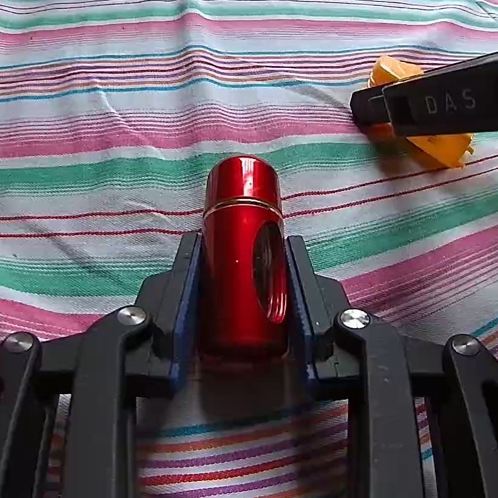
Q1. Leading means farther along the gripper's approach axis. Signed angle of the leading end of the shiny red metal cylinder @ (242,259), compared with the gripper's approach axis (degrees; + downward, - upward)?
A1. -36

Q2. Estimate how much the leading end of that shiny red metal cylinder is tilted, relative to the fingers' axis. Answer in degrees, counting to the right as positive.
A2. 0

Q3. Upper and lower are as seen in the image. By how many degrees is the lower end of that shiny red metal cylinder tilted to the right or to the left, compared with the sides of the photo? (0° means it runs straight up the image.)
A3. 0°

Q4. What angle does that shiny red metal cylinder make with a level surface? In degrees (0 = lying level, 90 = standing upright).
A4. 4°

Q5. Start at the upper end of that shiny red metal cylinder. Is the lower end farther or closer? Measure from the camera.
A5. closer

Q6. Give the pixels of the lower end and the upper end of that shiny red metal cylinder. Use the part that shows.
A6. (243,361) and (242,156)

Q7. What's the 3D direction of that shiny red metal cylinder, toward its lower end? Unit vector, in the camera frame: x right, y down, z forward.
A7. x=0.02, y=0.92, z=-0.40

